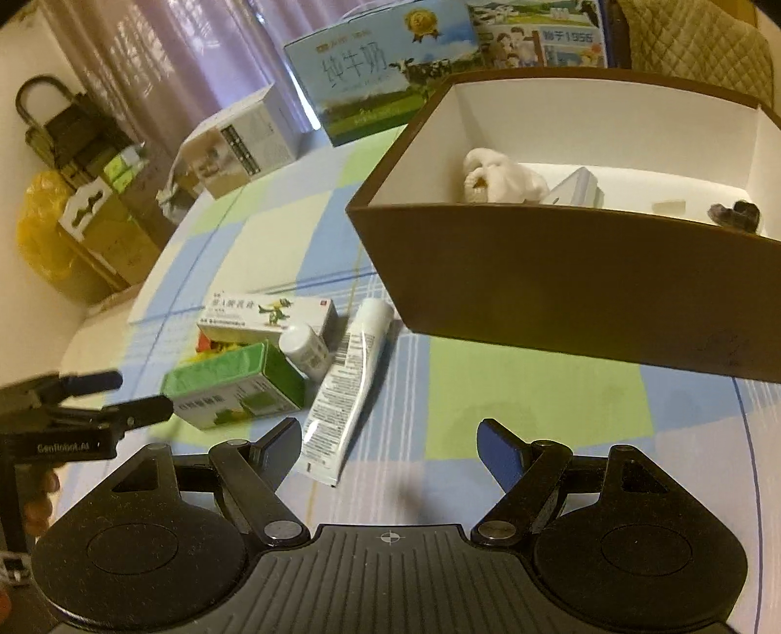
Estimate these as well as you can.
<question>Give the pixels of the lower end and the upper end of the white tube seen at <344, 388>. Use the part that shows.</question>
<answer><311, 478> and <379, 299></answer>
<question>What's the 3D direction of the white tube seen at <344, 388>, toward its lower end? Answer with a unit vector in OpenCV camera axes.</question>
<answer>[-0.33, 0.88, -0.33]</answer>
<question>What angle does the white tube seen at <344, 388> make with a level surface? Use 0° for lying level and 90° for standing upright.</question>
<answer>10 deg</answer>
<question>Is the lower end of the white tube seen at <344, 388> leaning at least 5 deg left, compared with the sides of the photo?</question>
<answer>yep</answer>
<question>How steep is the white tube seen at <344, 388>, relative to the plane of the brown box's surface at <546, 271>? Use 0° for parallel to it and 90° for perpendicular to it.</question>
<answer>80 deg</answer>
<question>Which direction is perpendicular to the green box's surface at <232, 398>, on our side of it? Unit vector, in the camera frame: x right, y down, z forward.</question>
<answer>[0.07, 0.70, -0.71]</answer>
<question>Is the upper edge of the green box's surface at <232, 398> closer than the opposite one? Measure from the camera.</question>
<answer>yep</answer>
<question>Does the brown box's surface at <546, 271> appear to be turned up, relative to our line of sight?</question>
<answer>nope</answer>
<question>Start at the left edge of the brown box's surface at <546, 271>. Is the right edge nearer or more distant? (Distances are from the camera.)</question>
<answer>nearer</answer>
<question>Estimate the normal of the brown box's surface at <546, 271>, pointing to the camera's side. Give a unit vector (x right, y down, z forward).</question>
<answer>[-0.35, 0.80, -0.48]</answer>
